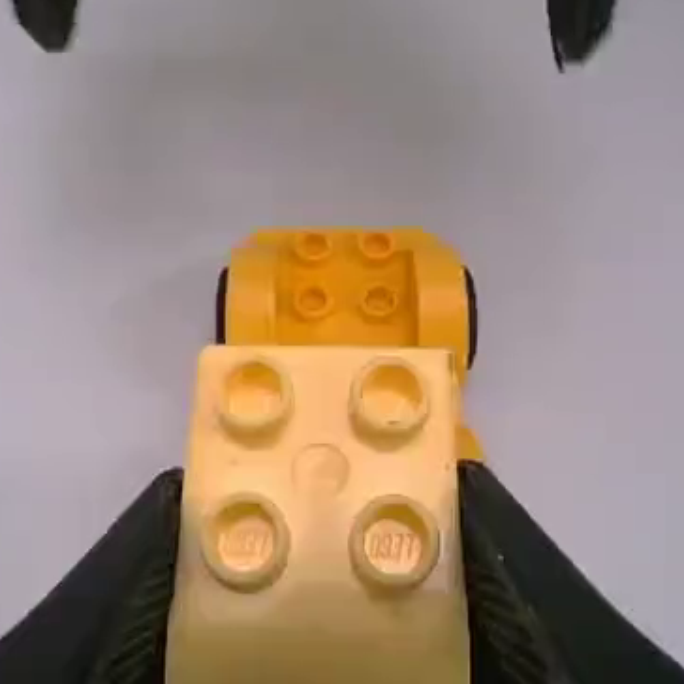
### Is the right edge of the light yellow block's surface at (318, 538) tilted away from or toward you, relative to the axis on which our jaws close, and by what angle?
1° toward me

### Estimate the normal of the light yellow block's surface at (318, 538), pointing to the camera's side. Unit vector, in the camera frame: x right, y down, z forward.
[0.01, -0.34, -0.94]

